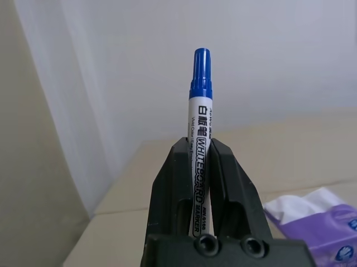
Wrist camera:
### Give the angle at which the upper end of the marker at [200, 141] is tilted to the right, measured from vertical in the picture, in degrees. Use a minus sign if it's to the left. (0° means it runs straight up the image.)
0

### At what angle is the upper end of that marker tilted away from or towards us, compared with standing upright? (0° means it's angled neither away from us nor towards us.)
Away by 30°

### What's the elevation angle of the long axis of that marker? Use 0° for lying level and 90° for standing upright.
58°

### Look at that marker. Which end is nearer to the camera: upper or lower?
Lower

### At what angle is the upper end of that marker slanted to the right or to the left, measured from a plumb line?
Right by 13°

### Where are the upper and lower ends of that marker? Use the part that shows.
[201, 48] and [199, 237]

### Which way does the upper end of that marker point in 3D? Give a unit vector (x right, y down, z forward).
x=0.03, y=-0.98, z=0.20

